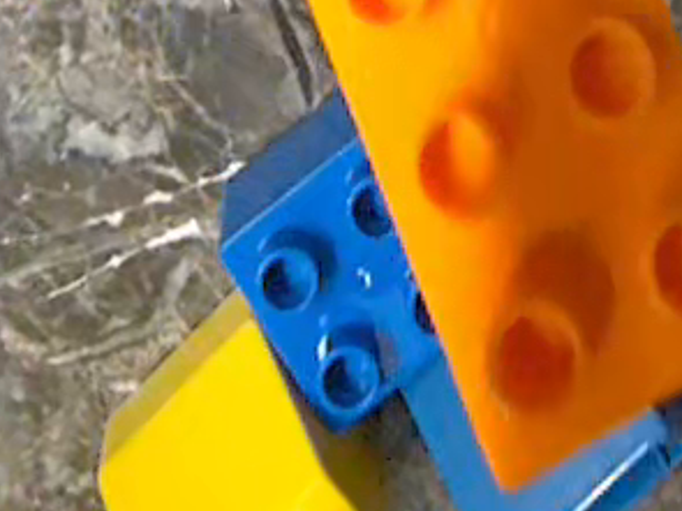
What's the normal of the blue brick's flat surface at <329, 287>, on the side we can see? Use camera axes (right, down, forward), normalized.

x=0.03, y=0.34, z=-0.94

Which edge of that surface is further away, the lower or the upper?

lower

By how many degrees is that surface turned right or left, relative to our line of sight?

right by 2°

